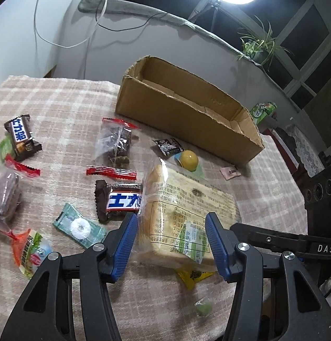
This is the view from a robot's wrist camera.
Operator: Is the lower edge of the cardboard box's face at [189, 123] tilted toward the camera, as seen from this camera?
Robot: no
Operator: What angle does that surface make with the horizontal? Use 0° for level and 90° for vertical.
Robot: 84°
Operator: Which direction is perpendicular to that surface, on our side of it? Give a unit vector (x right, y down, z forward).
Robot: (-0.14, 0.82, -0.56)
